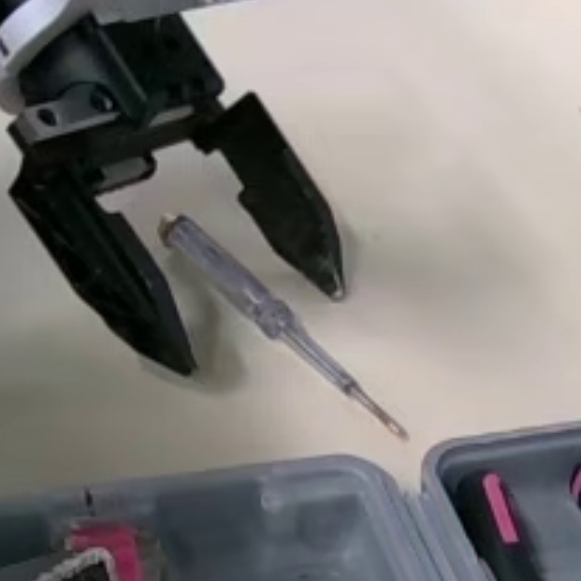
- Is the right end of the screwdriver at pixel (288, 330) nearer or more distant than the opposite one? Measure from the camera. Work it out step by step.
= Ends: right (405, 439); left (166, 217)
Axis, left to right (right, down, forward): [0.58, 0.50, -0.64]
Result: nearer
